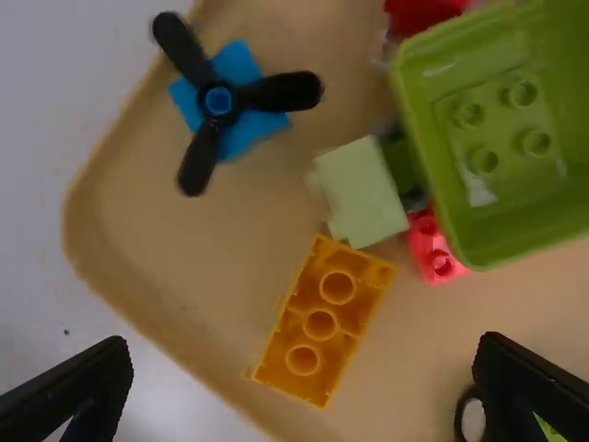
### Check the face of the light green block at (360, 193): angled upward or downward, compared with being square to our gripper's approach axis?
Up

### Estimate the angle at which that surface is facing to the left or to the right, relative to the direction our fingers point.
7 deg left

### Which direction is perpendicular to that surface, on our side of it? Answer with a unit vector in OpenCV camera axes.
[-0.14, 0.13, -0.98]

